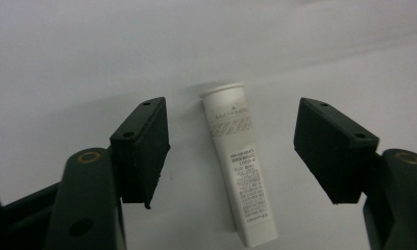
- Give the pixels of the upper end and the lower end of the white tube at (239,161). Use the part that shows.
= (220,86) and (259,245)
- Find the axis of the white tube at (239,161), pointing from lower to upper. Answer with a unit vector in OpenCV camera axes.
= x=-0.24, y=-0.97, z=-0.01
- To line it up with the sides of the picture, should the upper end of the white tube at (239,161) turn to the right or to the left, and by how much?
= Turn it right by 14°
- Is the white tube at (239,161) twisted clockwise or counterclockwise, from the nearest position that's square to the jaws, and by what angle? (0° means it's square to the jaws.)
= CCW by 14°
